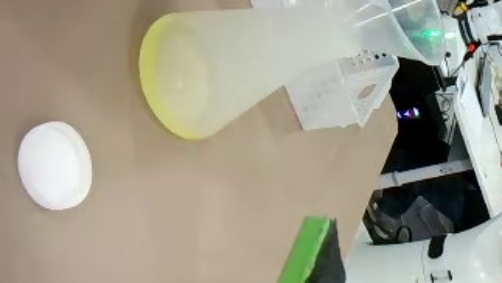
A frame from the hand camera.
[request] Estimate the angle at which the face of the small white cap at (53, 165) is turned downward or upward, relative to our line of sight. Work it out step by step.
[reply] Normal (right, down, forward): x=0.82, y=-0.20, z=-0.54
Result: 11 degrees upward
